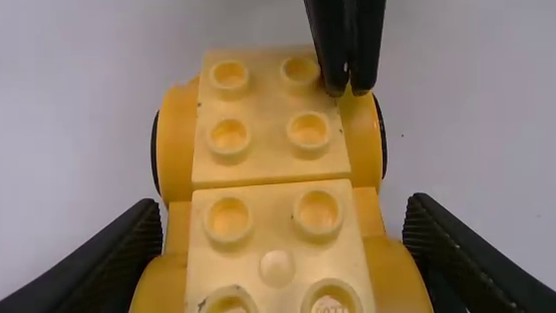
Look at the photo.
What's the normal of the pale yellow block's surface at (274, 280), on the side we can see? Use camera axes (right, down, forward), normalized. x=0.01, y=-0.48, z=-0.88
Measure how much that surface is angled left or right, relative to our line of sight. 0°
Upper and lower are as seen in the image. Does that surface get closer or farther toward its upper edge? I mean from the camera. farther
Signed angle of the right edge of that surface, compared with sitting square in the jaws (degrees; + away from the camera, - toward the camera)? 2
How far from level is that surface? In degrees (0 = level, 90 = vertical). 3°
